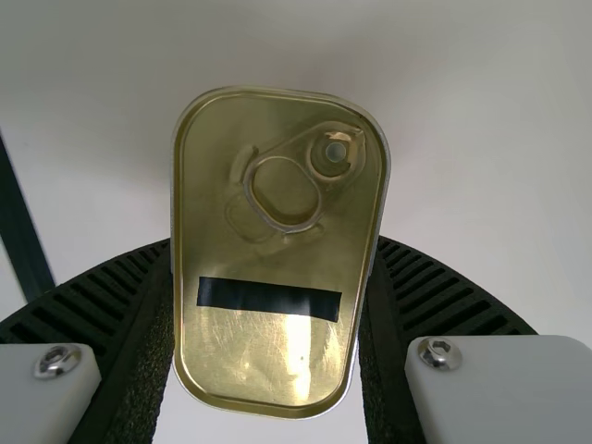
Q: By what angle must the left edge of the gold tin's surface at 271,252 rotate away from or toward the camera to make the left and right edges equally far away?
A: turn it 6 degrees toward the camera
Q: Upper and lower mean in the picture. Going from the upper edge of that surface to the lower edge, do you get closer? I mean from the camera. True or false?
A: false
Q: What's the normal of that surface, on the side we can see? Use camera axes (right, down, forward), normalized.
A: [-0.03, 0.18, -0.98]
